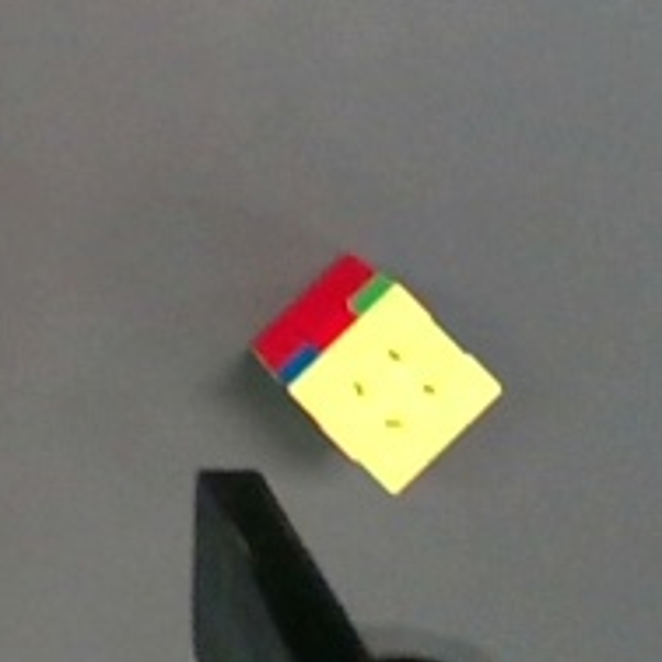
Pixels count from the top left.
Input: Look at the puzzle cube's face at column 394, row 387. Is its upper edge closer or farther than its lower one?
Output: closer
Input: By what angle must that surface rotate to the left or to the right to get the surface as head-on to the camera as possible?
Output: turn it left by 18°
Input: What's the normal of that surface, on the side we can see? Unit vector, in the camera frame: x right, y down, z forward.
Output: x=0.27, y=0.24, z=-0.93
